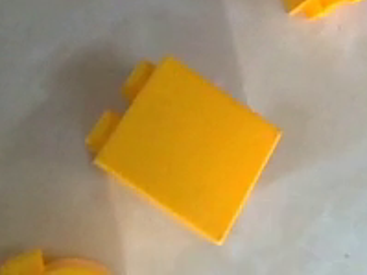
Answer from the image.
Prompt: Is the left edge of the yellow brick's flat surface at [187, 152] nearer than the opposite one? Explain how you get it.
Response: Normal (right, down, forward): x=0.14, y=-0.06, z=-0.99
Result: Yes

